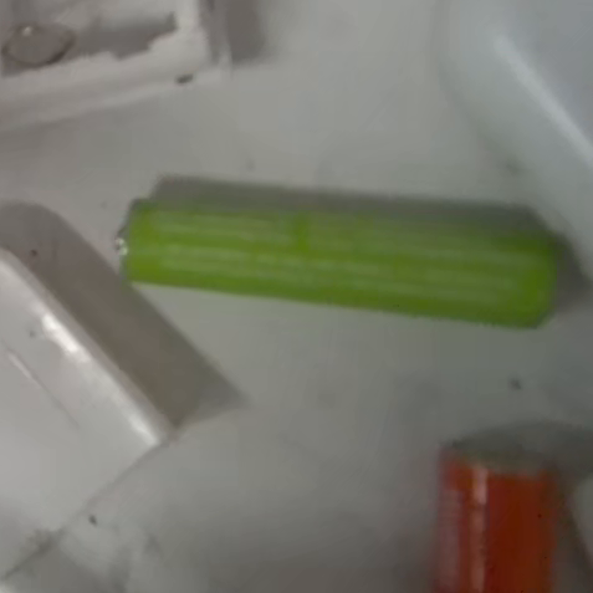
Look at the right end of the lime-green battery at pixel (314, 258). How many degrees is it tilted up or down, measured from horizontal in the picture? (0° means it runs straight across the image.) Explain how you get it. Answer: Ends: right (559, 280); left (119, 240)
Result: Down by 5 degrees
